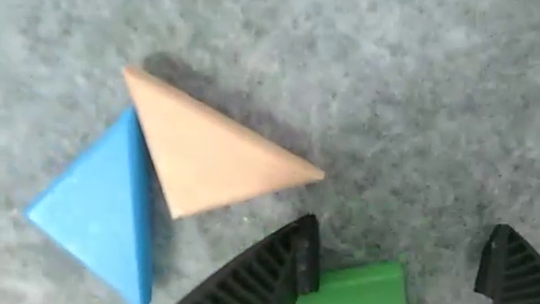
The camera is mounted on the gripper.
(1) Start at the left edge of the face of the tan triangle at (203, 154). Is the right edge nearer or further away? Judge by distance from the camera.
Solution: nearer
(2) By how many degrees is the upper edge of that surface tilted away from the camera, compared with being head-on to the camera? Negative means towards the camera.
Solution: -11
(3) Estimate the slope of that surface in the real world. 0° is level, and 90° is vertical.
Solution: 2°
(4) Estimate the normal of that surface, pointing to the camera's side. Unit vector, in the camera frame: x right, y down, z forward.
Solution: (-0.08, 0.18, -0.98)
